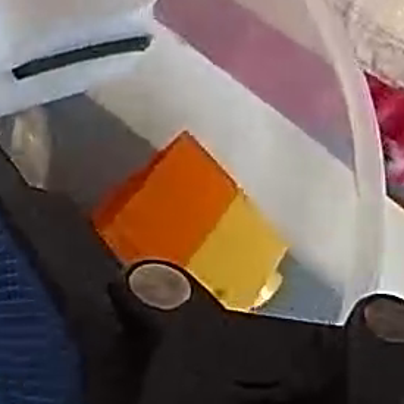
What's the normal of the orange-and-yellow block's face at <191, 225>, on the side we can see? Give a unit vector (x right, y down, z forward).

[0.53, -0.40, -0.75]

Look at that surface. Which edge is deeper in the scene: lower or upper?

the upper edge

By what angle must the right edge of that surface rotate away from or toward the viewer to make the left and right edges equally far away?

turn it toward the viewer by 35°

